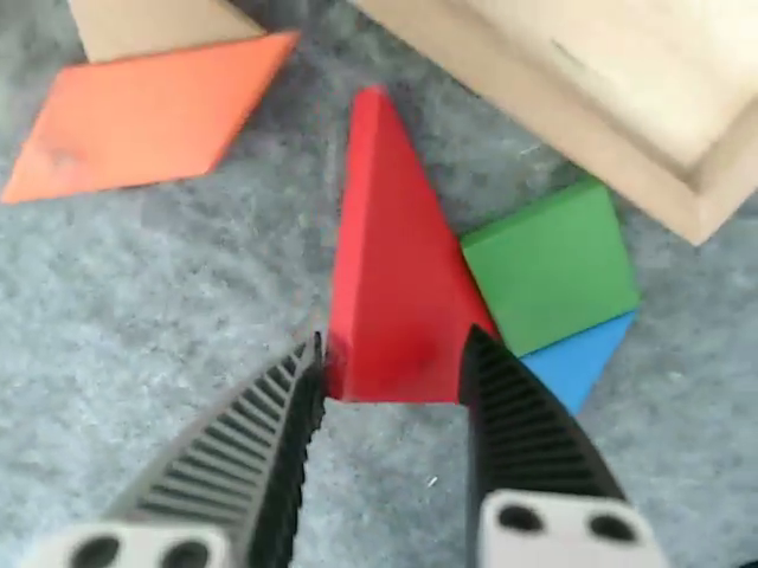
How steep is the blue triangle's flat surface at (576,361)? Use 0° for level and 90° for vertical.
4°

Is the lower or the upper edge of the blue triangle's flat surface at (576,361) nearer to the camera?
The upper edge

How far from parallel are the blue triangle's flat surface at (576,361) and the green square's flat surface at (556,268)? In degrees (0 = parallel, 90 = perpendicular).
3°

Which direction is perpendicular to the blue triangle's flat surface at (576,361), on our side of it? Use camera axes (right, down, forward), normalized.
x=-0.03, y=0.39, z=-0.92

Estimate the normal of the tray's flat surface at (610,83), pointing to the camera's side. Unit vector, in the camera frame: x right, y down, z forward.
x=0.04, y=0.43, z=-0.90

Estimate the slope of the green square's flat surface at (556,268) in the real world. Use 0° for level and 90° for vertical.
2°

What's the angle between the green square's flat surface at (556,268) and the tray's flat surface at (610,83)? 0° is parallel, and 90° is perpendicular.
3°

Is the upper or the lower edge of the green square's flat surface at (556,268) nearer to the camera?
The upper edge

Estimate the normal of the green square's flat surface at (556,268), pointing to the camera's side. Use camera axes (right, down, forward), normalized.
x=-0.01, y=0.43, z=-0.90

